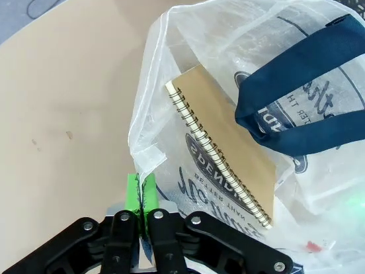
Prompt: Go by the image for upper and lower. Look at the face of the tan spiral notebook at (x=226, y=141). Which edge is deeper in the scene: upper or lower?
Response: the upper edge

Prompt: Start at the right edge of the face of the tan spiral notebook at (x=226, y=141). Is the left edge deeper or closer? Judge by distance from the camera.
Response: closer

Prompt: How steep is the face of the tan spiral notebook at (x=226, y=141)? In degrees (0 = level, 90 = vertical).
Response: 24°

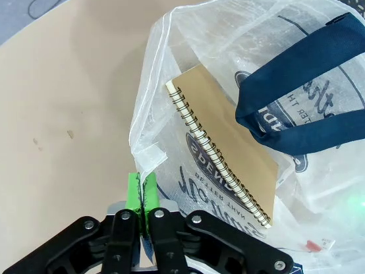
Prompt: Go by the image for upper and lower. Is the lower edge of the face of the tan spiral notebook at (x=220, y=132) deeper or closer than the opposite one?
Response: closer

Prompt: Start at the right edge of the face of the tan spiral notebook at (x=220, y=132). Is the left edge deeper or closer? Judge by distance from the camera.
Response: closer

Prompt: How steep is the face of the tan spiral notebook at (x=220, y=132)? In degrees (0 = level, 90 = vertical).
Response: 31°

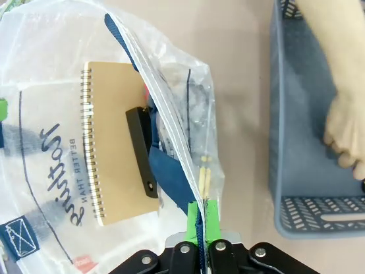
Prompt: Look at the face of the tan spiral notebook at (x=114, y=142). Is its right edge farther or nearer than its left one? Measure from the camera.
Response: farther

